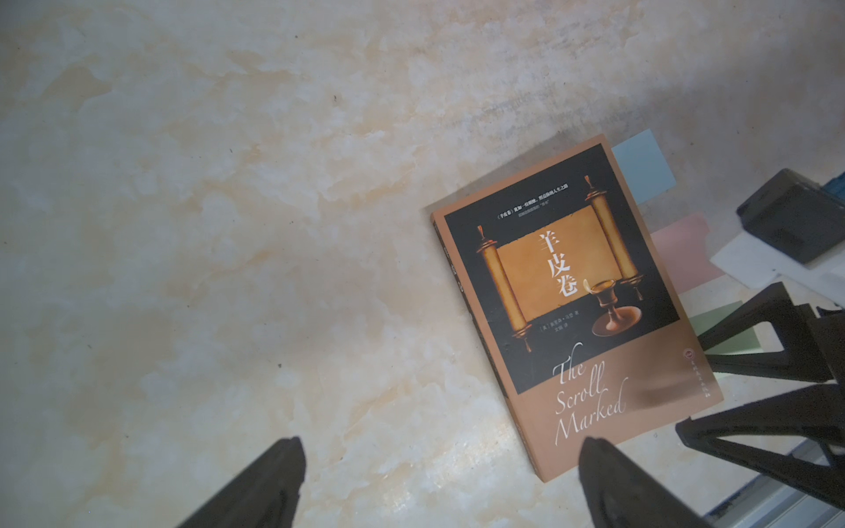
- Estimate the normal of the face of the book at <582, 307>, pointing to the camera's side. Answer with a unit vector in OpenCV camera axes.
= x=0.02, y=-0.02, z=-1.00
